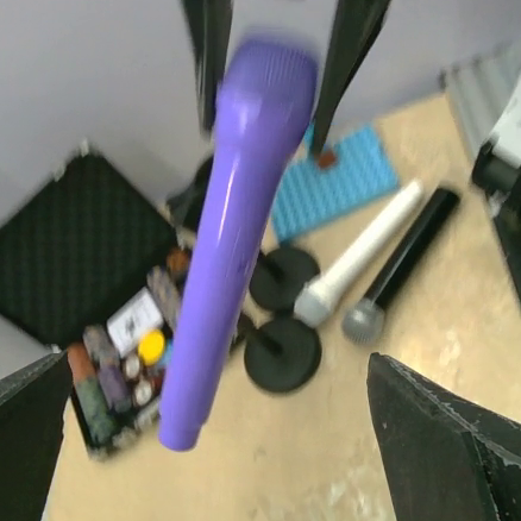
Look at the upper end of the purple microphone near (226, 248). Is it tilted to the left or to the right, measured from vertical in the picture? right
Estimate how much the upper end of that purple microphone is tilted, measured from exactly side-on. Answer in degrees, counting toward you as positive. 22
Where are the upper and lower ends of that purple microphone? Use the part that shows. (282, 39) and (173, 450)
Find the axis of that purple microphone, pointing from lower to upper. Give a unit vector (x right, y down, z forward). x=0.27, y=-0.91, z=-0.33
